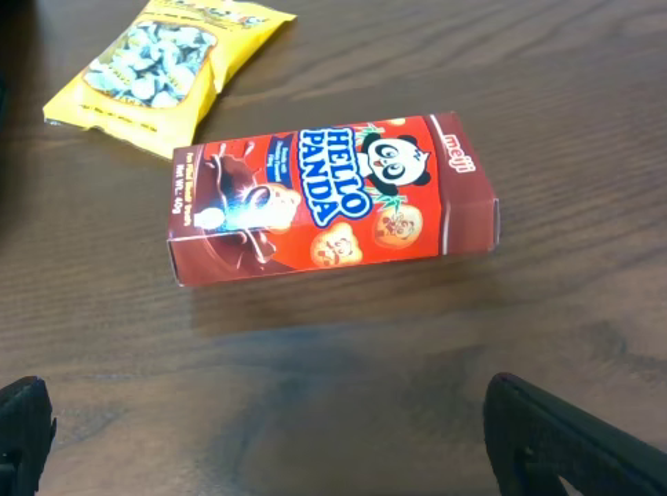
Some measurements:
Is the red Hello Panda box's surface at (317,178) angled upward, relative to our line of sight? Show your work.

Normal (right, down, forward): x=0.02, y=-0.55, z=-0.83
Result: yes

